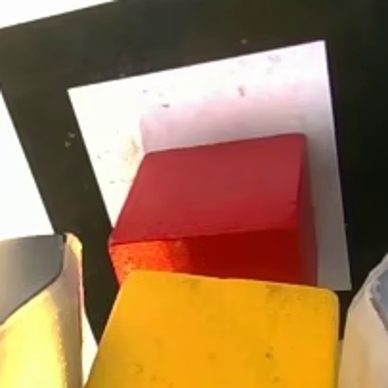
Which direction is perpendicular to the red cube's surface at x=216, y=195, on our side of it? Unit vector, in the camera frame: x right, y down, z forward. x=-0.21, y=-0.82, z=-0.53
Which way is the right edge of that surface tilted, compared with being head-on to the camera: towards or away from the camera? Towards
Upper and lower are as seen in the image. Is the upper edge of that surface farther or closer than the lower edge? Farther
